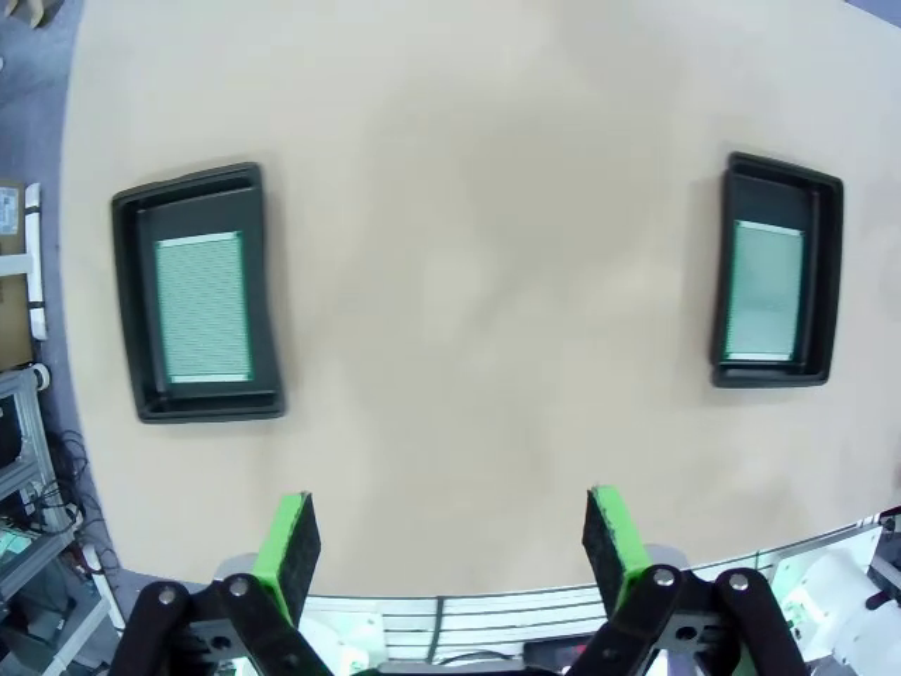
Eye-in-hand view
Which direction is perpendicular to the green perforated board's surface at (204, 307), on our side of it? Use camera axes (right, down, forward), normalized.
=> [0.01, 0.19, -0.98]
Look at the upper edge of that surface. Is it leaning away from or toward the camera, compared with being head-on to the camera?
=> Toward
